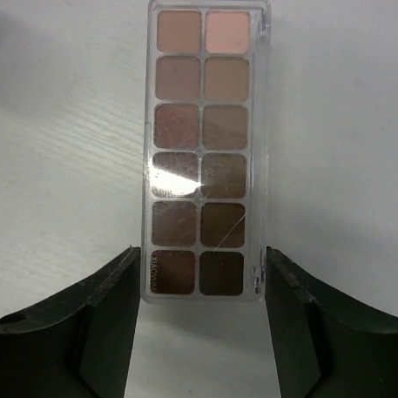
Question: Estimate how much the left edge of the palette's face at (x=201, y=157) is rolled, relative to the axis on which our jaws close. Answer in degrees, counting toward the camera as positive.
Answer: 3

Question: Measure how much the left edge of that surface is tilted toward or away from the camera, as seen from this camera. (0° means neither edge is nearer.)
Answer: 2 degrees toward the camera

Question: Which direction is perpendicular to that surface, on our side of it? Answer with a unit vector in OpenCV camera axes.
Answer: [0.03, 0.01, -1.00]

